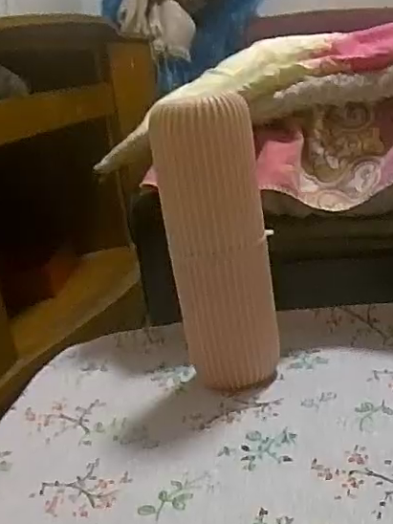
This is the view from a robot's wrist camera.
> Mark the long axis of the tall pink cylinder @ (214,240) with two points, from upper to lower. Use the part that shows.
(188,94) and (241,388)
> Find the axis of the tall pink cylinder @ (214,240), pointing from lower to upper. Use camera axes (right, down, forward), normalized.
(-0.19, -0.94, -0.28)
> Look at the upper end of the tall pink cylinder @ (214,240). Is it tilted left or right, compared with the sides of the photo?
Left
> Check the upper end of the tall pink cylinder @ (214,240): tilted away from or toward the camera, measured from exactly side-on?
Toward
